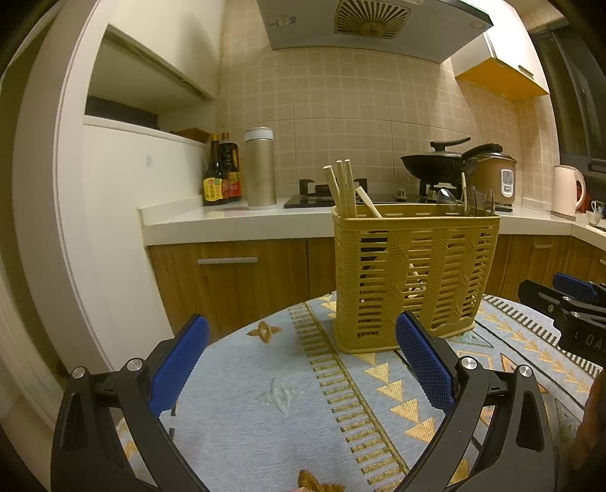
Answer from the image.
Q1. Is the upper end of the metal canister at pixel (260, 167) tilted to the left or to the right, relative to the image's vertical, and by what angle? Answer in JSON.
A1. {"direction": "left", "degrees": 1}

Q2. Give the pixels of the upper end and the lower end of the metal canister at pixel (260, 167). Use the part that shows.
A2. (260, 126) and (261, 208)

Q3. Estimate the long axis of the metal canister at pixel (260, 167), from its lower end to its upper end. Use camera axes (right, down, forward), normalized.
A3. (-0.01, -0.97, -0.26)

